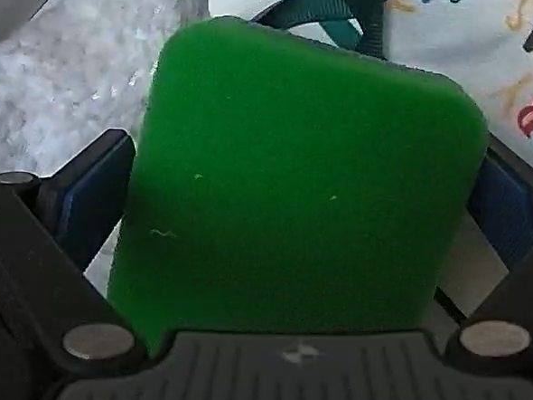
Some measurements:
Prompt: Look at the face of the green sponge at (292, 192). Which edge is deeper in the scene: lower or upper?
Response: Lower

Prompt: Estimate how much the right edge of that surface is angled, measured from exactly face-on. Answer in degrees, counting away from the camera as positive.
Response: -5

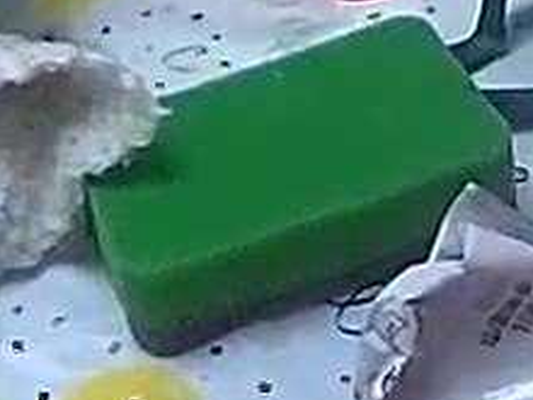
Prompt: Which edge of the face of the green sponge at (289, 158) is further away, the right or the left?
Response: Left

